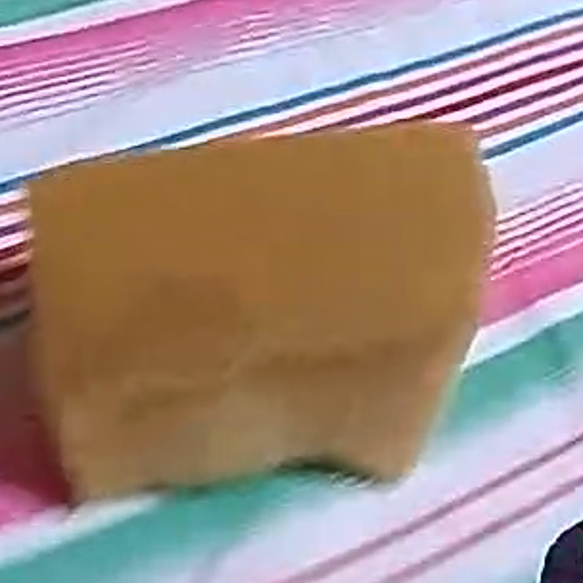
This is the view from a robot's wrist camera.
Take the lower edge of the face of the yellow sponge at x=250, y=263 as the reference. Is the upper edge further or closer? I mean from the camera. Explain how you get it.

Normal (right, down, forward): (0.02, -0.42, -0.91)
Result: Further

